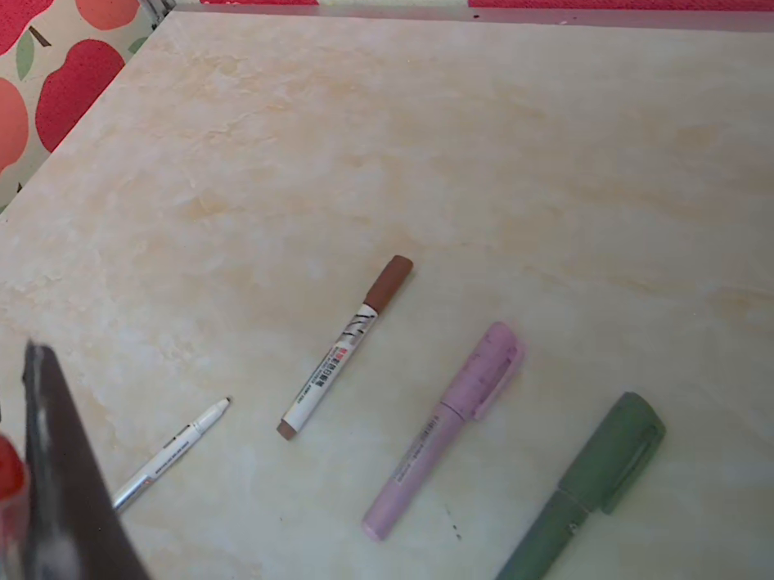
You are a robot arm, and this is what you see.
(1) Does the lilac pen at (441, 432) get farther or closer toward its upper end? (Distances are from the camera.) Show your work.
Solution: Ends: upper (515, 331); lower (366, 533)
Axis, lower to upper (right, down, forward): [0.58, -0.76, 0.29]
Result: farther
